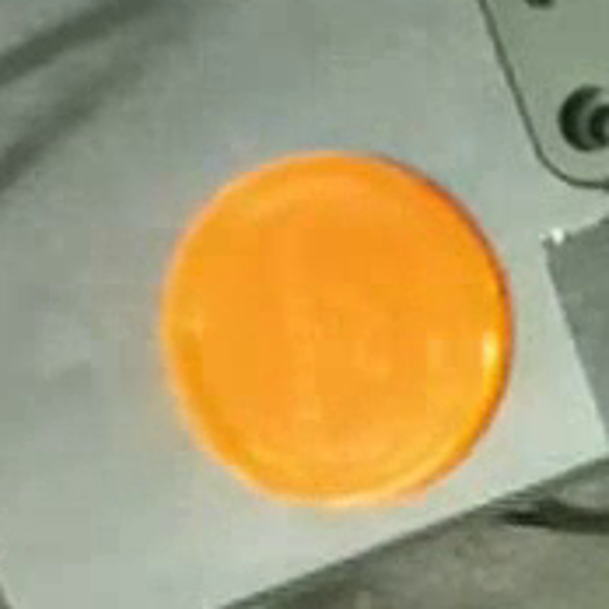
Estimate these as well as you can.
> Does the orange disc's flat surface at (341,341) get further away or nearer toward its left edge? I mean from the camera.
further away
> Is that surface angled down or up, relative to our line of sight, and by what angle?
up by 5 deg
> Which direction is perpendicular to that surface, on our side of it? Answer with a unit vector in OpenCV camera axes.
x=-0.51, y=-0.09, z=-0.86
